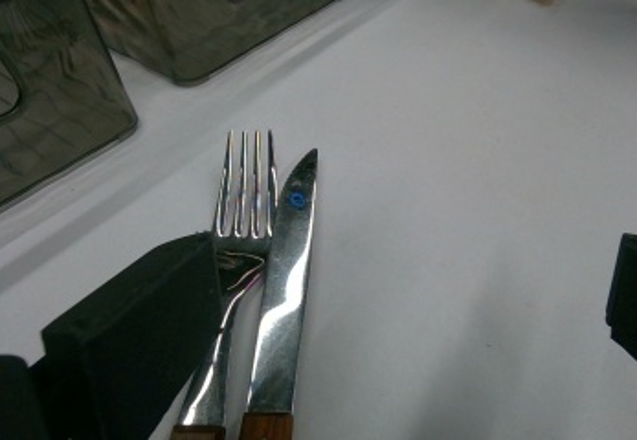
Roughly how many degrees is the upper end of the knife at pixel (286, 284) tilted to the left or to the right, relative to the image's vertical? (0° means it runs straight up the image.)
right by 8 degrees
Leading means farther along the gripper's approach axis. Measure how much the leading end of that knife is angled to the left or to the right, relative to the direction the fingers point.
left by 1 degree
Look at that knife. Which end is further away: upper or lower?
upper
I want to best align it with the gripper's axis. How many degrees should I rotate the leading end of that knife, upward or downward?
turn it down by 35 degrees
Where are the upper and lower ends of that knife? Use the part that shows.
(306, 147) and (264, 439)
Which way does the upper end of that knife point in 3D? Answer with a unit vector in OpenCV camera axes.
[0.08, -0.79, 0.60]
